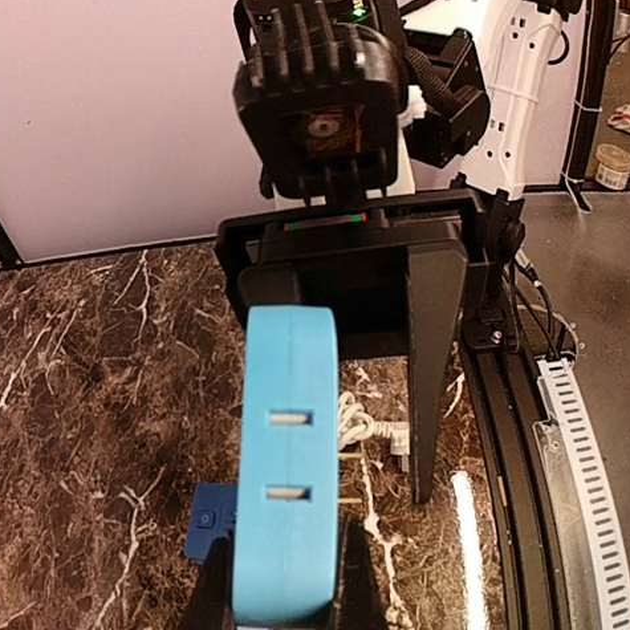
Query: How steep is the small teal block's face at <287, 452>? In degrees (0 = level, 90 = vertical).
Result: 18°.
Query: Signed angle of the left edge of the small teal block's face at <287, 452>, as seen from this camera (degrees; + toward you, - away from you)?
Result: 1
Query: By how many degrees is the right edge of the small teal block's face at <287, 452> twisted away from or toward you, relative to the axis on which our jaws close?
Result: 5° toward.
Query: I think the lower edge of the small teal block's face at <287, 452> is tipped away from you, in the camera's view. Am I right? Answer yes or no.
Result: No.
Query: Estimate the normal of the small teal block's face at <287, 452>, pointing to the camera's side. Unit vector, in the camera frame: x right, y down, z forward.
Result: x=0.06, y=-0.43, z=-0.90
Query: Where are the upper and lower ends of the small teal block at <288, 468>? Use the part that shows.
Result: <296, 307> and <275, 628>
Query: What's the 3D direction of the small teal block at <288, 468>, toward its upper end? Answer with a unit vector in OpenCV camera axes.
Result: x=0.01, y=-0.91, z=0.42
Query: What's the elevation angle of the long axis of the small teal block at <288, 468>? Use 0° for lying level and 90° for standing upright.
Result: 17°.
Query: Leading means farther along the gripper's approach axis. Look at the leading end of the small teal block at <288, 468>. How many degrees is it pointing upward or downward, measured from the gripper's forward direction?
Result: 41° up.
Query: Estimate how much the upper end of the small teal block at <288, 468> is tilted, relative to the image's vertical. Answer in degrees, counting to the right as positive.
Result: 4
